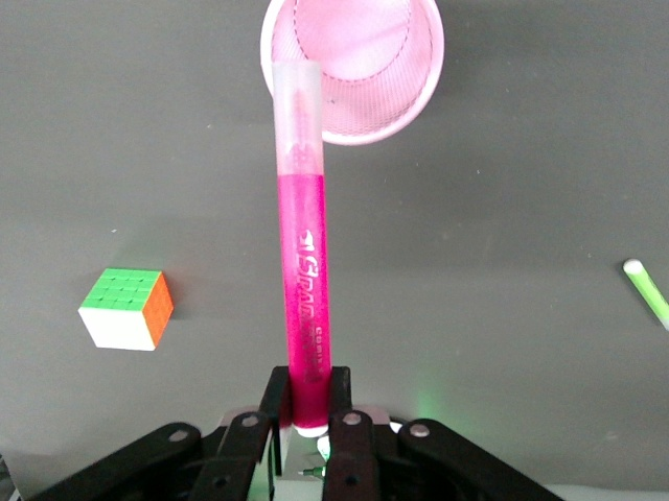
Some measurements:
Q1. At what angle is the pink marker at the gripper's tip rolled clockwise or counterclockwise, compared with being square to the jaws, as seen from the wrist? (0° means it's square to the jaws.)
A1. CCW by 1 deg.

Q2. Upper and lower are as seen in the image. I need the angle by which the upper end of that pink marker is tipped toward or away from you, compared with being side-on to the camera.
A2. Toward by 12 deg.

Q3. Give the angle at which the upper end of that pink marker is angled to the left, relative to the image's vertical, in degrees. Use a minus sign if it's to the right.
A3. 3

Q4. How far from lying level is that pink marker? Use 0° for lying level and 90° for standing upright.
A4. 29 deg.

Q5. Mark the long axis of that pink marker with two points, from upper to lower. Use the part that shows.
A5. <293, 62> and <314, 435>

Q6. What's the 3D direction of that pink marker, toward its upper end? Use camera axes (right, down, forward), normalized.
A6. [-0.04, -0.98, -0.17]

